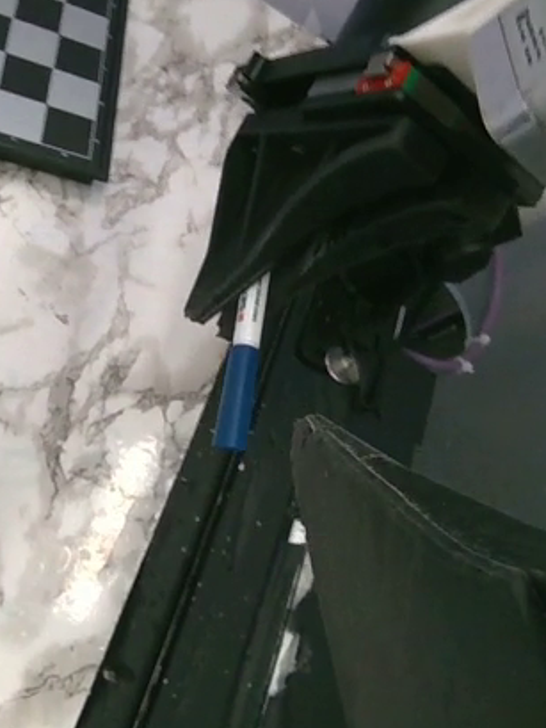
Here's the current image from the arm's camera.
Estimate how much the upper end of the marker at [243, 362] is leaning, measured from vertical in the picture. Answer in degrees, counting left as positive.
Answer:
-9
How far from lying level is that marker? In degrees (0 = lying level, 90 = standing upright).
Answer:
3°
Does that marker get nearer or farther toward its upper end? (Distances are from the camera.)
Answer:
Farther
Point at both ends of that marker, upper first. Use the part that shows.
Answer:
[256, 273] and [229, 451]
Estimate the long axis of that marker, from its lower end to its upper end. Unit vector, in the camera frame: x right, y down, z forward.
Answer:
x=0.12, y=-0.89, z=0.44
